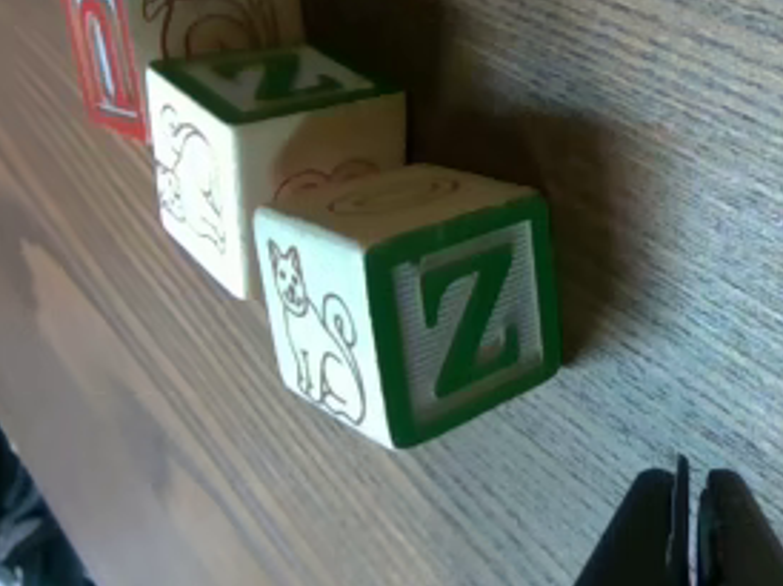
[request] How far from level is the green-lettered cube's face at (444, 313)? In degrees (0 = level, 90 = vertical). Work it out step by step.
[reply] Normal (right, down, forward): x=0.44, y=0.27, z=-0.86
Up: x=-0.83, y=0.31, z=-0.45
Result: 84 deg
